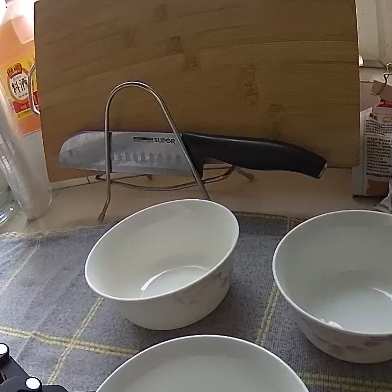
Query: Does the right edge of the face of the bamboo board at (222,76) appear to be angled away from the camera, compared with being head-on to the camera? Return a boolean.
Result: False
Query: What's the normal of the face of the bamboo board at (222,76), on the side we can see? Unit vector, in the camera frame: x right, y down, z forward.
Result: x=-0.39, y=0.20, z=-0.90
